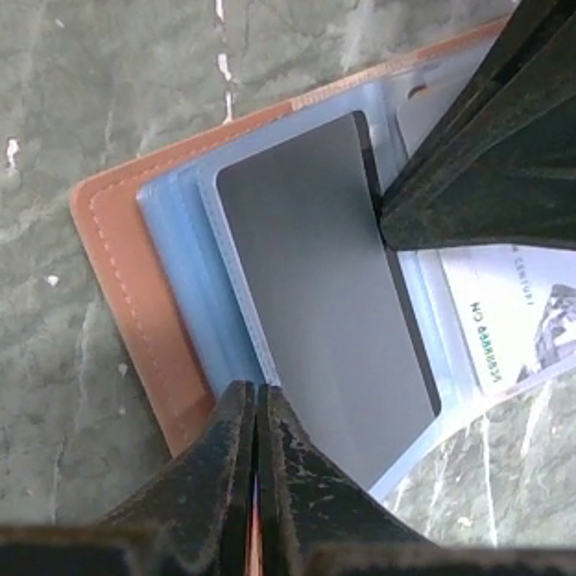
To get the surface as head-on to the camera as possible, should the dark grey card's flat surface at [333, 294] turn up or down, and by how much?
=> Turn it 1° up
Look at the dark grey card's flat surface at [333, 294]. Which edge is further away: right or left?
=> Right
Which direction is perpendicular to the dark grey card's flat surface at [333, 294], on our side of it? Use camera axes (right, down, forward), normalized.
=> [0.69, 0.00, -0.72]
